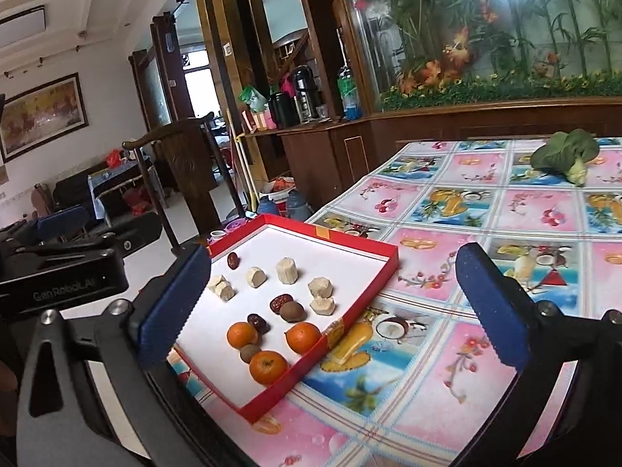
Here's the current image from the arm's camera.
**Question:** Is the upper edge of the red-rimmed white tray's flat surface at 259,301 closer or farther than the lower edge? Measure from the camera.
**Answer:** Farther.

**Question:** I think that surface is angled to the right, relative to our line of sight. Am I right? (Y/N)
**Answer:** N

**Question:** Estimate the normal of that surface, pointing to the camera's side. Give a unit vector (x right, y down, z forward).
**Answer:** (-0.21, -0.84, -0.51)

